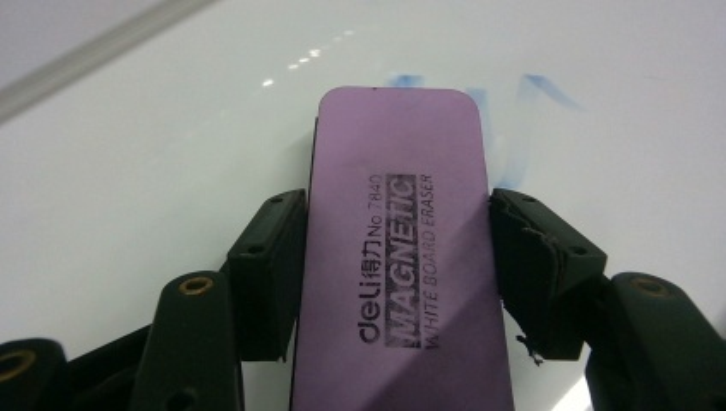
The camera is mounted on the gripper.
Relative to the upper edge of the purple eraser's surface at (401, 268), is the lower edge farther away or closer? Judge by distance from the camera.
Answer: closer
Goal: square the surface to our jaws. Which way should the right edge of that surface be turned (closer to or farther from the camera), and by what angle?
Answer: turn it farther from the camera by 1°
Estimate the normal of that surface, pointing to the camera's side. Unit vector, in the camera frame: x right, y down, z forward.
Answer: x=-0.01, y=-0.42, z=-0.91
